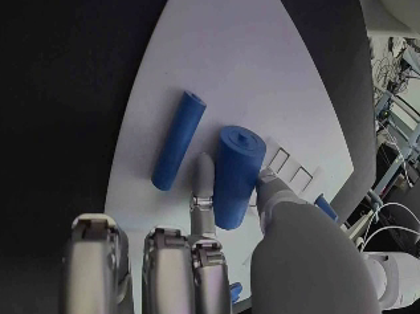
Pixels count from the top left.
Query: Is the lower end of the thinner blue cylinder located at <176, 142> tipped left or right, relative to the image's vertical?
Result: left
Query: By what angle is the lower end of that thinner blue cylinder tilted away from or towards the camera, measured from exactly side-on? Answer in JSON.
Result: {"direction": "away", "degrees": 21}
